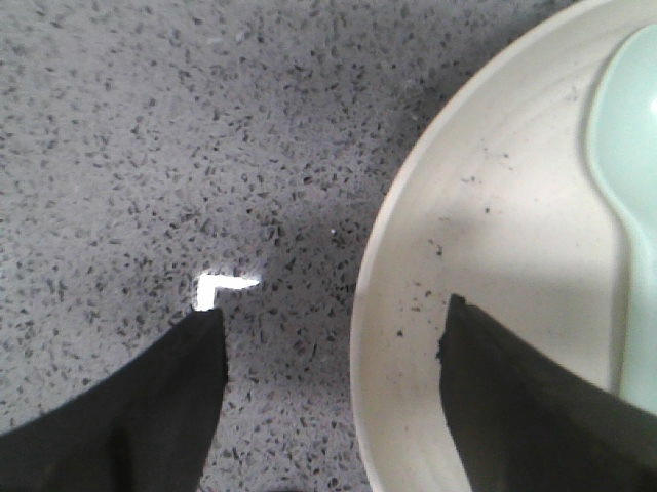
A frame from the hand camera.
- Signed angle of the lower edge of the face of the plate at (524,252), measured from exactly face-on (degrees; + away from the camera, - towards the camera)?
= 5
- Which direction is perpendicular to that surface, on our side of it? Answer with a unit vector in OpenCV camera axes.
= [-0.06, 0.08, -1.00]
